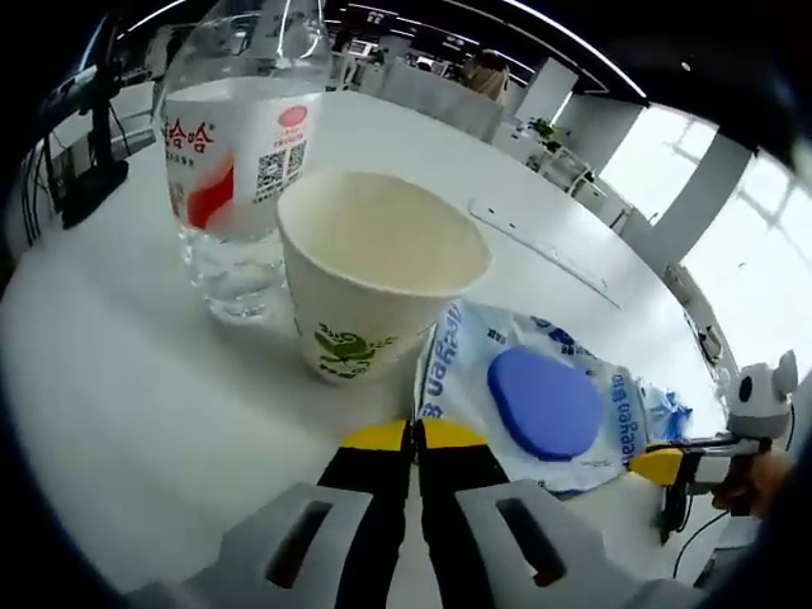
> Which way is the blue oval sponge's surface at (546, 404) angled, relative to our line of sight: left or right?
Right.
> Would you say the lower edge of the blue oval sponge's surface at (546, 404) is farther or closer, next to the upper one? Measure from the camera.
Closer.
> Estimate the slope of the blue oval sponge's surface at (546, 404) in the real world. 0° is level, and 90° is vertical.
1 deg.
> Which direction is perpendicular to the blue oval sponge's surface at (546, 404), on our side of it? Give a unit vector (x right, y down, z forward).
(0.32, -0.61, -0.72)
